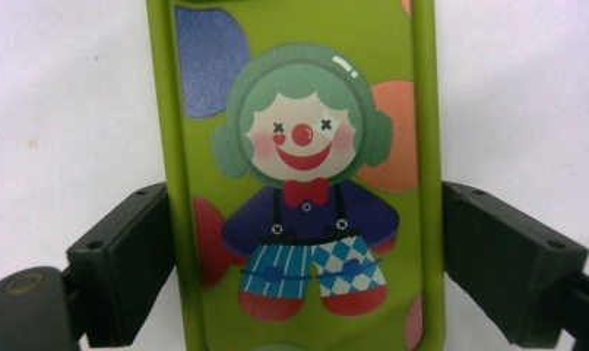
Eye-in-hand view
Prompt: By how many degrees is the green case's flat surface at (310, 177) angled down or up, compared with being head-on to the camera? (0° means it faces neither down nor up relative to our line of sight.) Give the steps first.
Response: Normal (right, down, forward): (0.05, 0.09, -0.99)
Result: 6° down

